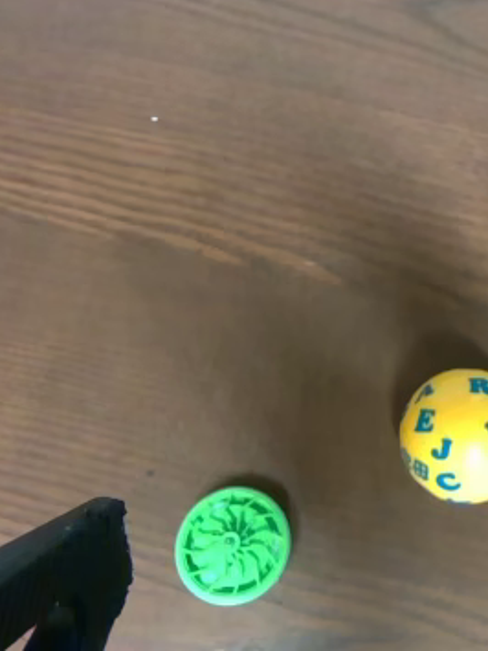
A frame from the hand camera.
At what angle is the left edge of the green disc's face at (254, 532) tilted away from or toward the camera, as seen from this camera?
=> Away by 6 degrees
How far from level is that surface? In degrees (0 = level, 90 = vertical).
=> 1 degree
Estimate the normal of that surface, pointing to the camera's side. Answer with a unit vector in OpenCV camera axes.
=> (-0.11, -0.40, -0.91)
